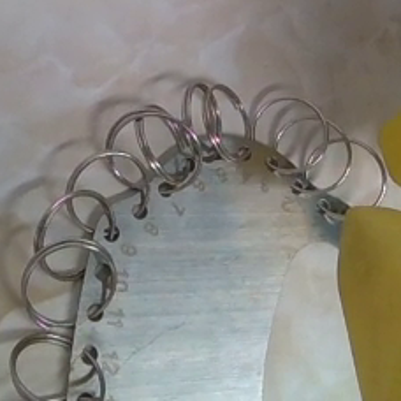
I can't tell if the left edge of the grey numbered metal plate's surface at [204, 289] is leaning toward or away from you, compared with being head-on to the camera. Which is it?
toward
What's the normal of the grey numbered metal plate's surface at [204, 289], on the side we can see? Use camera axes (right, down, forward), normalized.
[0.37, -0.17, -0.92]
